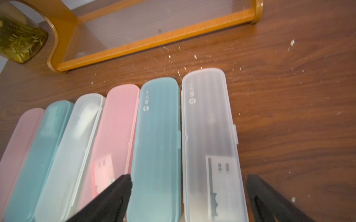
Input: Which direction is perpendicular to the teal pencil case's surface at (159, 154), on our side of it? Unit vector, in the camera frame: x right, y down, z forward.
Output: (-0.24, -0.39, -0.89)
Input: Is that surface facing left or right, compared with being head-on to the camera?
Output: Left.
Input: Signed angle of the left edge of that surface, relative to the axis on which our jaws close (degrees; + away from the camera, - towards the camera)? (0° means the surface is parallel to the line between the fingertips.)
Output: 12
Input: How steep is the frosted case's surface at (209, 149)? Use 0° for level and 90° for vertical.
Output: 1 deg.
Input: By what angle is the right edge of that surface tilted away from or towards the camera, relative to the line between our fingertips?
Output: 15 deg towards the camera.
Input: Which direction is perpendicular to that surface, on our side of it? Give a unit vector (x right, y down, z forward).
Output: (-0.29, -0.35, -0.89)
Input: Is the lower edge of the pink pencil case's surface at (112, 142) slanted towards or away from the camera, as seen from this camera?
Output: Towards the camera.
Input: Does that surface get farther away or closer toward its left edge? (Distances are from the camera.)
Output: Farther away.
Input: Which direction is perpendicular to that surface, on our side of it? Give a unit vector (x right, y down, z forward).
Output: (-0.25, -0.40, -0.88)
